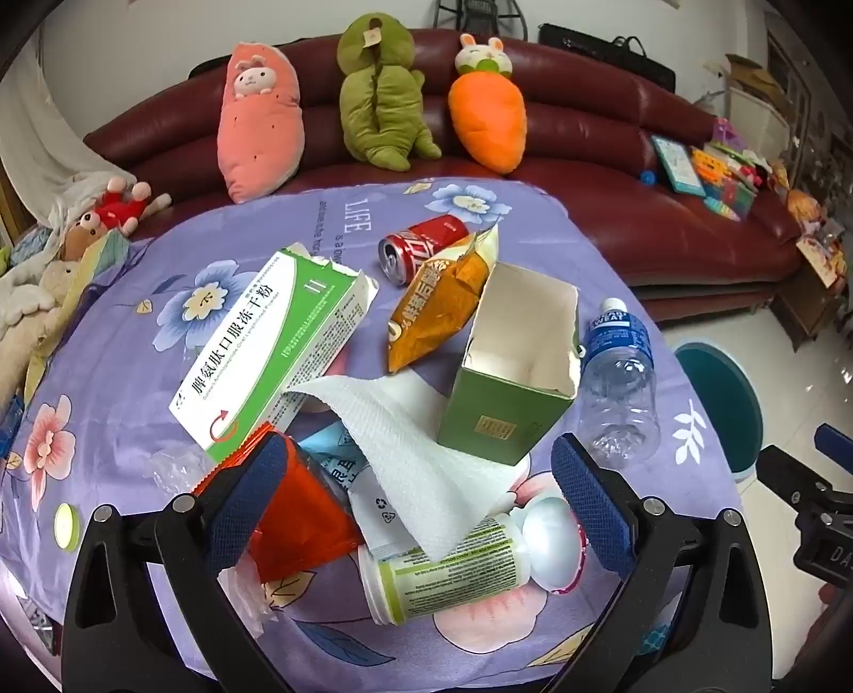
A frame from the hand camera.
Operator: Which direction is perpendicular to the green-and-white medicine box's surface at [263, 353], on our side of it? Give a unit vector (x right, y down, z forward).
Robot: x=-0.04, y=-0.43, z=-0.90
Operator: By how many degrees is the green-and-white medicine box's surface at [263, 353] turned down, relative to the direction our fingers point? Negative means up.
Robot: -41
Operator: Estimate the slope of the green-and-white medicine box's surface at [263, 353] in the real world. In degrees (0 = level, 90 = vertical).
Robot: 15°
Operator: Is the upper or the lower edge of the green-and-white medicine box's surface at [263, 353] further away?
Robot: upper
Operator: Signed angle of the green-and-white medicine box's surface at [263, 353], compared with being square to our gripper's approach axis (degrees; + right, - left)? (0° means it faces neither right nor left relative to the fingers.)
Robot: -6
